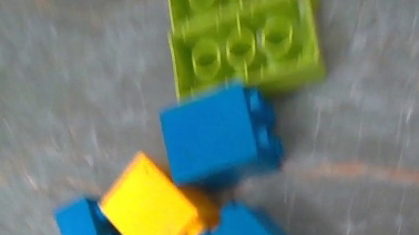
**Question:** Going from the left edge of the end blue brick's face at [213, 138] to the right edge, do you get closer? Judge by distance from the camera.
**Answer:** yes

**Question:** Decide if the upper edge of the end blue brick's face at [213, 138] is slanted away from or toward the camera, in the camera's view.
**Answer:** away

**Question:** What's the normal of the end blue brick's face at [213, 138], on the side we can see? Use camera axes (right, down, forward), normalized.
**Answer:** (-0.41, -0.28, -0.87)

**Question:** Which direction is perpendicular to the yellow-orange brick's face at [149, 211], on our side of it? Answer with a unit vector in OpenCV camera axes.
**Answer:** (-0.42, -0.28, -0.86)

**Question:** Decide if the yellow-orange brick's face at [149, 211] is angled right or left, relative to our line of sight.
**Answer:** left

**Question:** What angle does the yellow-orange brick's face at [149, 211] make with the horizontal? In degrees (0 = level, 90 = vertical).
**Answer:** 0°

